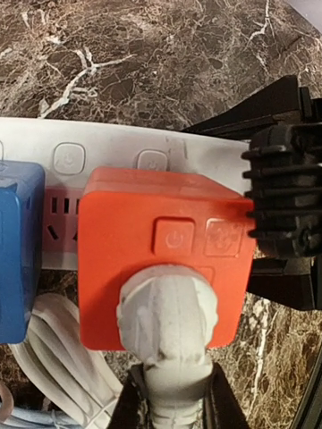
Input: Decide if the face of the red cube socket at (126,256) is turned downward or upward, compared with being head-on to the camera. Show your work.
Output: Normal (right, down, forward): x=0.14, y=0.27, z=-0.95
Result: Down.
